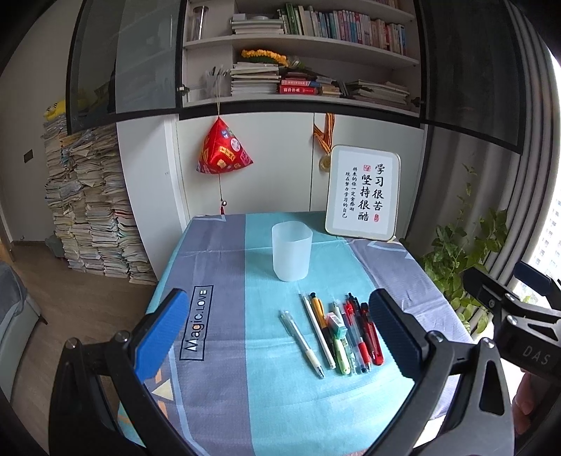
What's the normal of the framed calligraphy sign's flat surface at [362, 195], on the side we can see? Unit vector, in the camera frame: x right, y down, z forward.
(-0.21, 0.07, -0.98)
